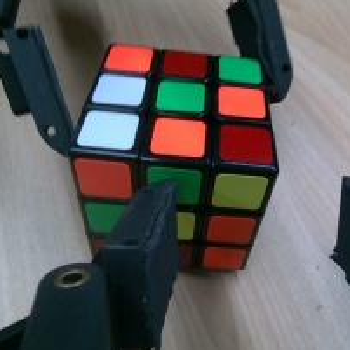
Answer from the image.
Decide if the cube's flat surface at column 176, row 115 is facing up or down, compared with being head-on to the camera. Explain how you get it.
Normal (right, down, forward): (0.01, -0.61, -0.79)
Result: Up.
